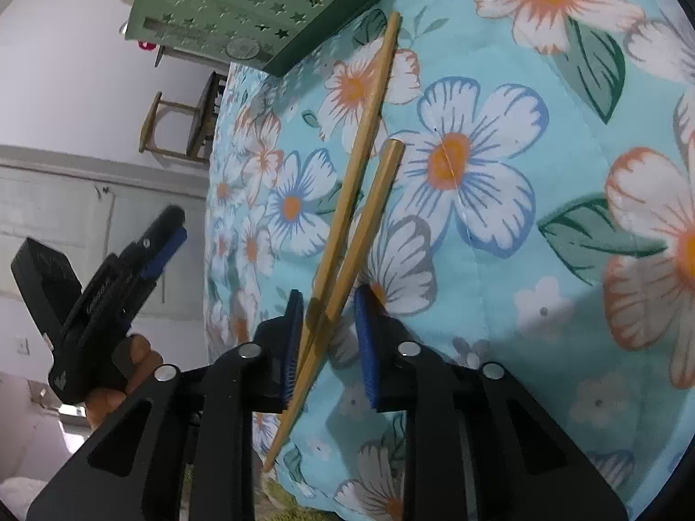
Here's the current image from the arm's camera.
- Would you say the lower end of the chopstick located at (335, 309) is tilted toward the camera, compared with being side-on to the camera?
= No
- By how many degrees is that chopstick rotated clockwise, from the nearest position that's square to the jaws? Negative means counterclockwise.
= 18
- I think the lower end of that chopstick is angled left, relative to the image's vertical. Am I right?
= Yes
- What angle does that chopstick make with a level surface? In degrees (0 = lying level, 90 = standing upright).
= 0°
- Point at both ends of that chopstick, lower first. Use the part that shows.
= (264, 471) and (396, 139)
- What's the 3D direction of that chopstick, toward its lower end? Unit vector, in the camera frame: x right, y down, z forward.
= x=-0.33, y=0.90, z=0.28
